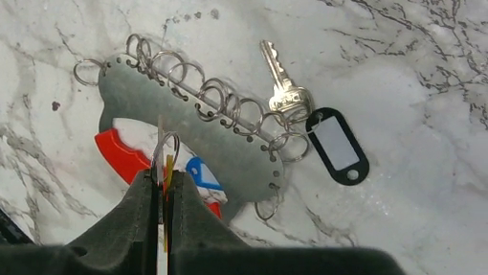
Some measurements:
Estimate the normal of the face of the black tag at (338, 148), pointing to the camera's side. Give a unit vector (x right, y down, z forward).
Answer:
[-0.28, 0.22, -0.93]
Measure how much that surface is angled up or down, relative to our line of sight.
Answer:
down by 14 degrees
